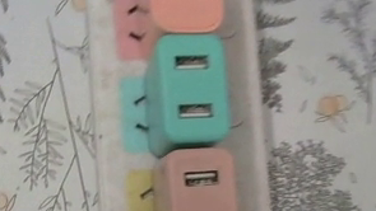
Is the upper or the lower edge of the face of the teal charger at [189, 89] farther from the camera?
The upper edge.
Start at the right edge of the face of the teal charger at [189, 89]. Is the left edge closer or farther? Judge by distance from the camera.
Closer.
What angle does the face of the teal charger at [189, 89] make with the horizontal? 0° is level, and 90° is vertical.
1°.
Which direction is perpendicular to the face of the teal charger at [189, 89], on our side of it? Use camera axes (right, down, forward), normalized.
x=0.15, y=-0.24, z=-0.96
